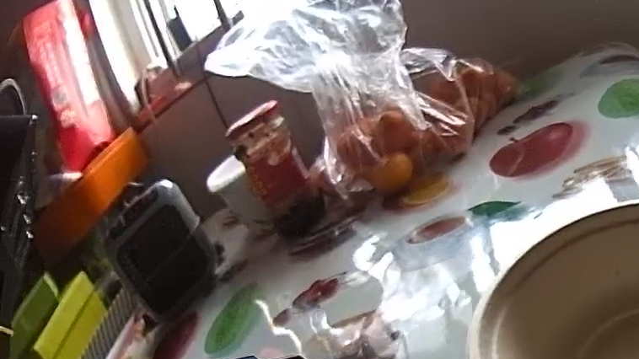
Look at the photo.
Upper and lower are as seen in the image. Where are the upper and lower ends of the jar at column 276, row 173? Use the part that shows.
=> column 248, row 113 and column 308, row 232
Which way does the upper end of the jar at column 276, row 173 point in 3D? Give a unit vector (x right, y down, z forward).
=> [-0.48, -0.84, -0.26]
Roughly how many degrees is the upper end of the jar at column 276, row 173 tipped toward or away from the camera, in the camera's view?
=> toward the camera by 12°
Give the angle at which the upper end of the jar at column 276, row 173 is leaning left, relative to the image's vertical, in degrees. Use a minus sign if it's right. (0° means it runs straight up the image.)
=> 27
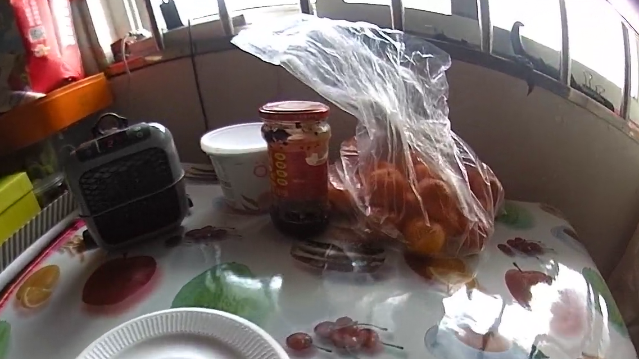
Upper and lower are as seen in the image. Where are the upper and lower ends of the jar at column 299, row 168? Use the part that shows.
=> column 292, row 100 and column 304, row 237
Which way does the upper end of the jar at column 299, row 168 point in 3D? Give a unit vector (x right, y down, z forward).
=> [-0.02, -0.92, -0.39]
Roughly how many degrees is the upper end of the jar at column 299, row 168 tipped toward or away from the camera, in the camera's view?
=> toward the camera by 22°
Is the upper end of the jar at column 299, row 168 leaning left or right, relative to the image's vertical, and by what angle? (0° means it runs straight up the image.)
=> left by 5°
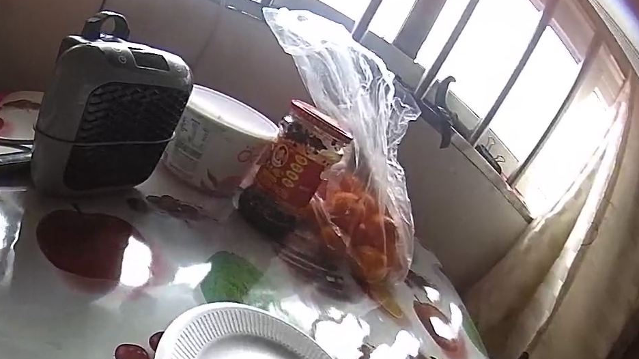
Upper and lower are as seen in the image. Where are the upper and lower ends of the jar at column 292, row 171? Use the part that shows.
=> column 324, row 112 and column 260, row 230
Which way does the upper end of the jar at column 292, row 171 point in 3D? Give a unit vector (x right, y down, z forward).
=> [0.51, -0.82, -0.25]
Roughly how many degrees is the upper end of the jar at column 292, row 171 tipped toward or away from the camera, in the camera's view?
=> toward the camera by 16°
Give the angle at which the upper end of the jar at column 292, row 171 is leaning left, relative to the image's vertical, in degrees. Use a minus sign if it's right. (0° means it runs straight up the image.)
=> -29
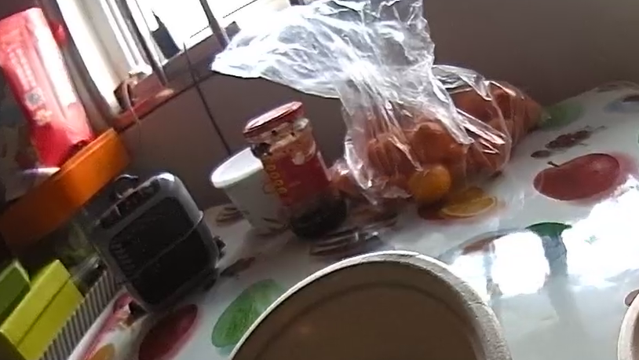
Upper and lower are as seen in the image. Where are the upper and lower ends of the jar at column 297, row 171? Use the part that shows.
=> column 267, row 111 and column 328, row 232
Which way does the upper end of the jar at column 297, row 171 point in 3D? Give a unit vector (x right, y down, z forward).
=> [-0.42, -0.85, -0.32]
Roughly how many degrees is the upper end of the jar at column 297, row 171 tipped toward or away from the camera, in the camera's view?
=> toward the camera by 17°
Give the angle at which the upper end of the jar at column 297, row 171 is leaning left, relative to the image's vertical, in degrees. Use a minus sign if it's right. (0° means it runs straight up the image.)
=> 27
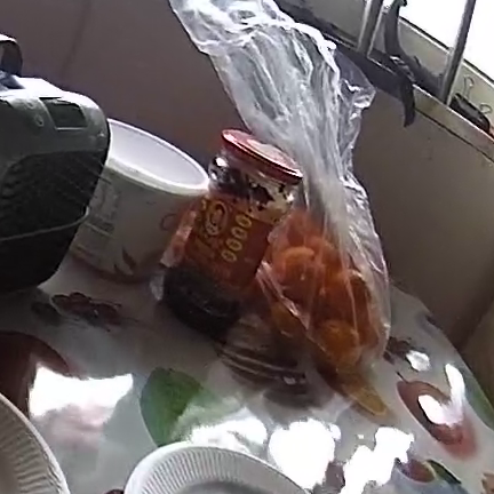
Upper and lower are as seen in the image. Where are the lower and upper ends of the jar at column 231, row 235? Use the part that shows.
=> column 192, row 327 and column 264, row 141
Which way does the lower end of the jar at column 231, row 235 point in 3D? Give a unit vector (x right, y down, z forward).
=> [-0.40, 0.86, 0.30]
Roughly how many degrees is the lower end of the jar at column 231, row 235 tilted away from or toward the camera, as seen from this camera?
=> away from the camera by 18°
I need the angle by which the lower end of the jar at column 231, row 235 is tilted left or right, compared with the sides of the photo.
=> left by 21°
